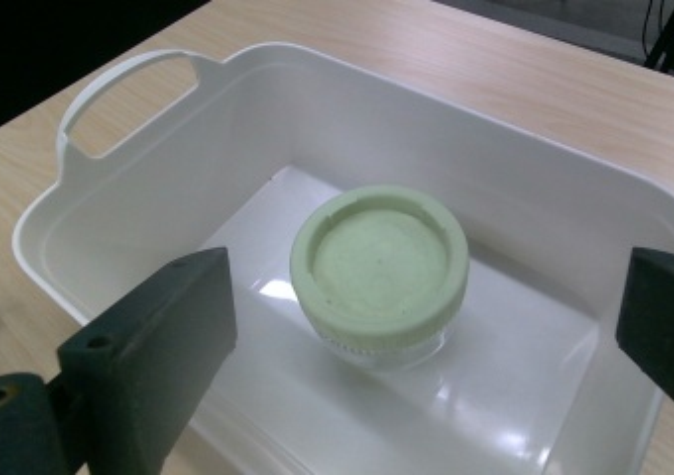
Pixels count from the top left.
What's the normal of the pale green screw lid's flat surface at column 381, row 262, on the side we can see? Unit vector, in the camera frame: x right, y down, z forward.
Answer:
[-0.18, -0.62, -0.76]
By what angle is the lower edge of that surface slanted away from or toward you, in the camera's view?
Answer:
Toward by 35 degrees
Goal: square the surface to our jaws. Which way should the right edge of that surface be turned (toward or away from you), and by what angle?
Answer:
Turn it away from me by 6 degrees
